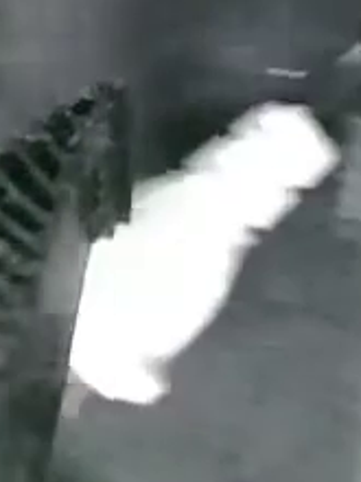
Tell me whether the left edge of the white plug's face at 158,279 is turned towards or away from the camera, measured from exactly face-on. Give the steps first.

Normal (right, down, forward): [-0.22, 0.44, -0.87]
Result: away from the camera

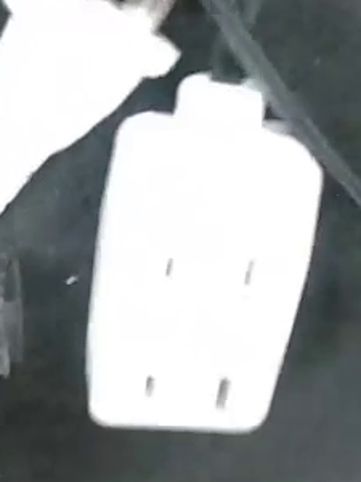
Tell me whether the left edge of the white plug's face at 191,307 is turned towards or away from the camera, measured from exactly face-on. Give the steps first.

Normal (right, down, forward): [0.19, 0.37, -0.91]
Result: towards the camera

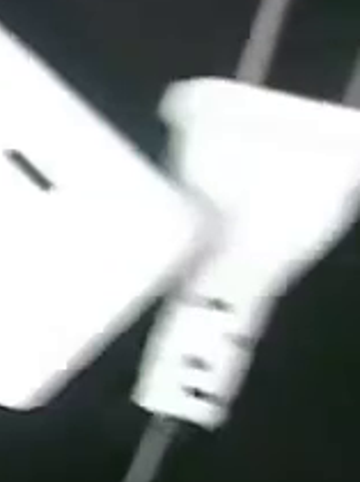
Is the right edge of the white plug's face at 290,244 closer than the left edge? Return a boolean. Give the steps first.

Normal (right, down, forward): [0.16, 0.01, -0.99]
Result: false

